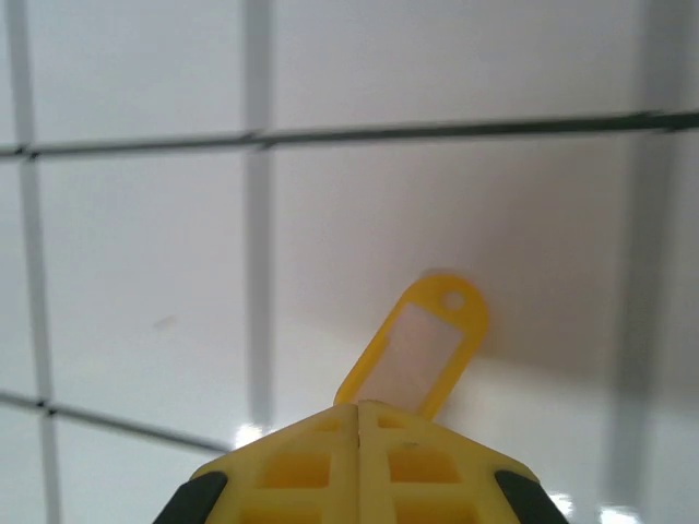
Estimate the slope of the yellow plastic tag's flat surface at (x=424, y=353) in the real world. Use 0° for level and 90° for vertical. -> 3 degrees
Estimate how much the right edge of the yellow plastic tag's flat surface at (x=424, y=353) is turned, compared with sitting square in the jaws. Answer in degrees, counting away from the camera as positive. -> -18
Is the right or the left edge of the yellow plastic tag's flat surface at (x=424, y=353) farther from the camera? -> Left
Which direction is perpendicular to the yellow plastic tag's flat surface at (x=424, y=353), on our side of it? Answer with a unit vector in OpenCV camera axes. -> [-0.33, 0.05, -0.94]
